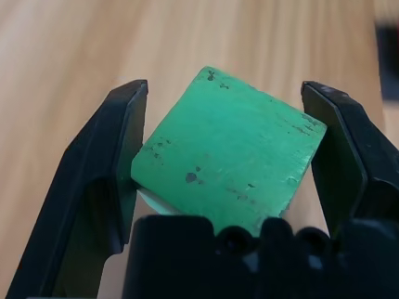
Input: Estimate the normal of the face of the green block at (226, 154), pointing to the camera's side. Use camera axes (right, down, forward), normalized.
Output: [-0.03, -0.40, -0.92]
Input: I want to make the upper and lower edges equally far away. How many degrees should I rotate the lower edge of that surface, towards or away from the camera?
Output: Turn it 23 degrees away from the camera.
